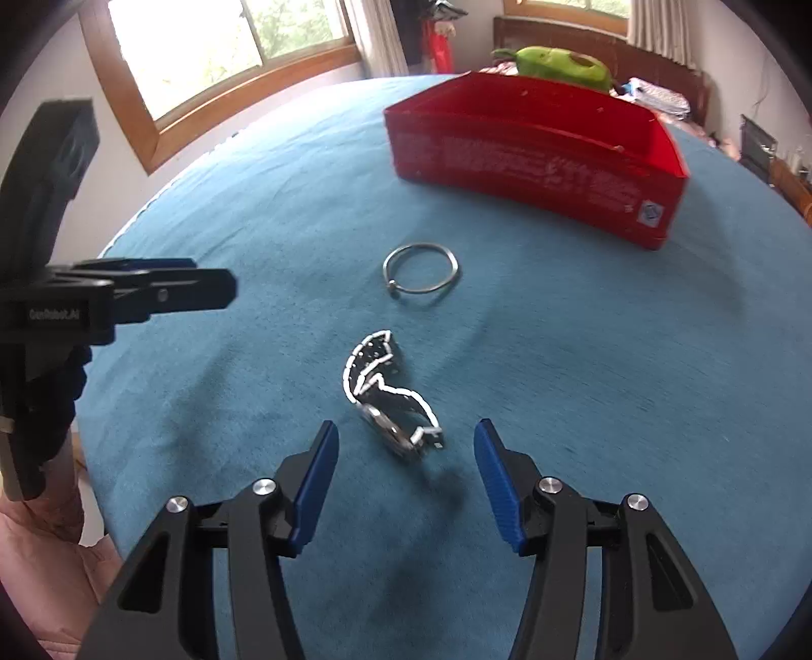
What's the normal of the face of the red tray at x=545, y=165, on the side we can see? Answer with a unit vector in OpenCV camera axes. [-0.51, 0.74, -0.43]
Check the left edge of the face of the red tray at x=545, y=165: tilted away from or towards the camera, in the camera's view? Away.
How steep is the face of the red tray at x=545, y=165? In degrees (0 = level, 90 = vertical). 88 degrees.
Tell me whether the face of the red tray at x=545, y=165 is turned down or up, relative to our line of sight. Down.
